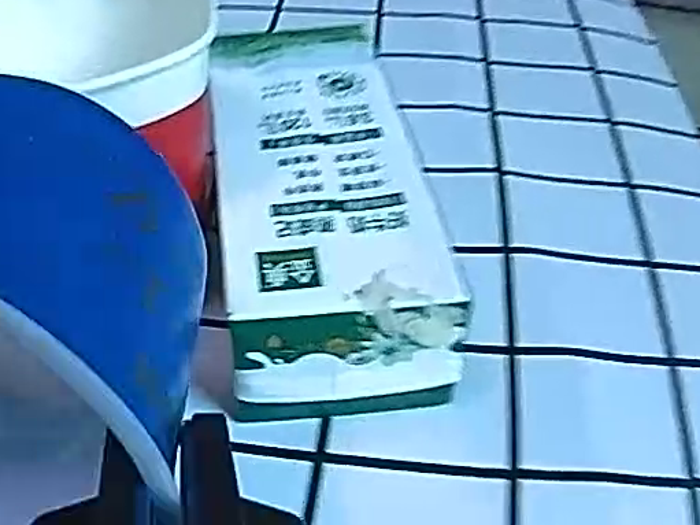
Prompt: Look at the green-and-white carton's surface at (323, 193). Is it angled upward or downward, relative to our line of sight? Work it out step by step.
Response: Normal (right, down, forward): [0.05, -0.72, -0.69]
Result: upward

